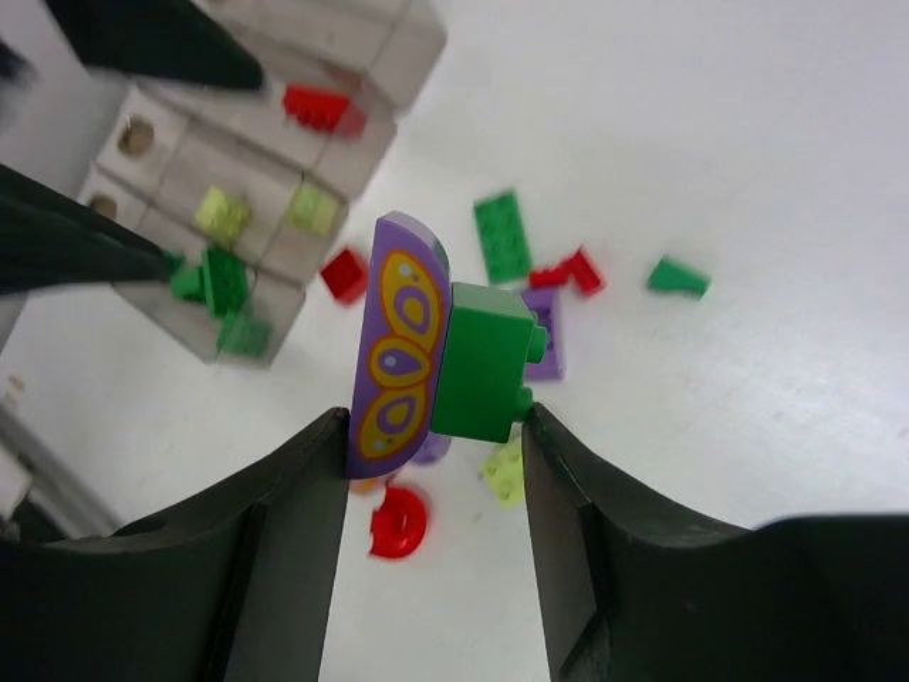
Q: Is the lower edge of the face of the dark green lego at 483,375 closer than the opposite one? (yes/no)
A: No
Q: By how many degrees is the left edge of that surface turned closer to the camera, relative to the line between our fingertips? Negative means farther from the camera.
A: 3
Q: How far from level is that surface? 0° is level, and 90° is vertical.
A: 36°
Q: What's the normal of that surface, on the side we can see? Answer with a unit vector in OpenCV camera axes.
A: (0.04, 0.30, -0.95)
